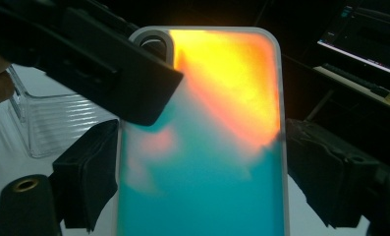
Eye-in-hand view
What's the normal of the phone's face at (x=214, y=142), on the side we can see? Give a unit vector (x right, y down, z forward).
(0.04, -0.07, -1.00)

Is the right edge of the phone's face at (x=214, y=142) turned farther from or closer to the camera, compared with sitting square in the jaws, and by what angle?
closer by 2 degrees

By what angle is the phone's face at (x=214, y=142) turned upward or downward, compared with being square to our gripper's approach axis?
up by 22 degrees

